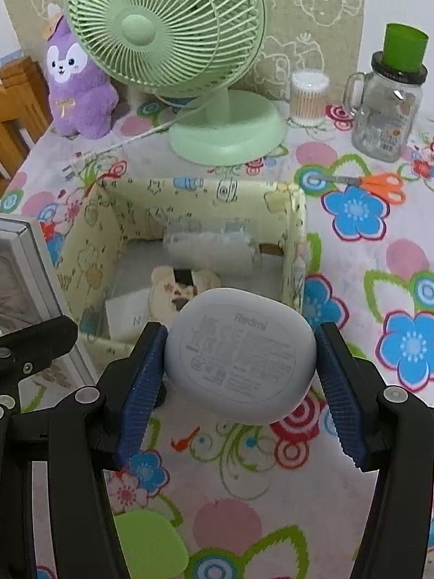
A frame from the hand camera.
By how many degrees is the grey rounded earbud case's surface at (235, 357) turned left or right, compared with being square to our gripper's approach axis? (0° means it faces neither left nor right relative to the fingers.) 8° left
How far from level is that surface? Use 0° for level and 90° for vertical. 12°
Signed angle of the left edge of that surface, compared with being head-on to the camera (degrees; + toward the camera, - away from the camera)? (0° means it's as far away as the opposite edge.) -7
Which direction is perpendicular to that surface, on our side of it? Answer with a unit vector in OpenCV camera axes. (-0.17, -0.25, -0.95)
